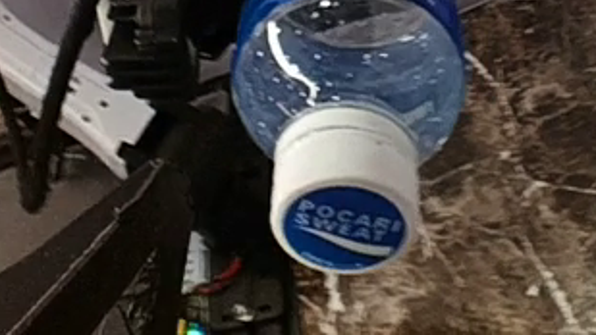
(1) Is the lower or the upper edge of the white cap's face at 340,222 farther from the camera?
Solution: Lower.
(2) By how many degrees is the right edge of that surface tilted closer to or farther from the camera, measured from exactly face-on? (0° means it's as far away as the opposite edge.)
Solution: Closer by 2°.
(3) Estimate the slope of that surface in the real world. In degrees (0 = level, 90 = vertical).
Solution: 76°.
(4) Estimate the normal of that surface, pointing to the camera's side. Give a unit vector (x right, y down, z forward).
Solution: (-0.08, 0.64, -0.77)
